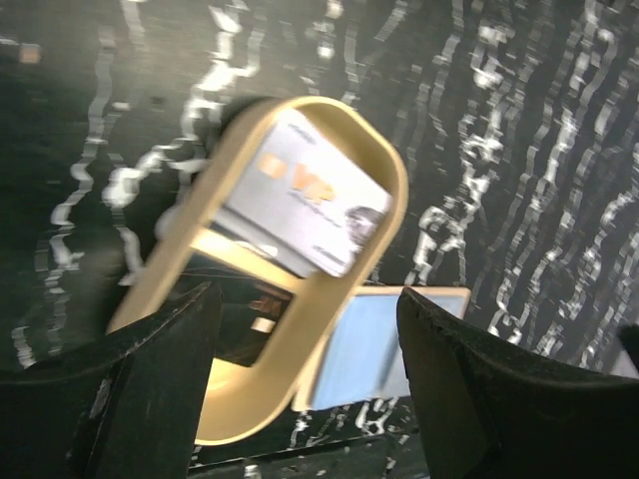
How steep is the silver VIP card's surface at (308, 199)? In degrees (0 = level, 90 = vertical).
1°
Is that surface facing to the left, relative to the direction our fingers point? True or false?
false
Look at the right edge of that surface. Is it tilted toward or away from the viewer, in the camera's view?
away
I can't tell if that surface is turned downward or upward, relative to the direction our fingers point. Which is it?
up
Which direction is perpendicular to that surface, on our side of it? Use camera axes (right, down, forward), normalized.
[0.51, 0.32, -0.80]
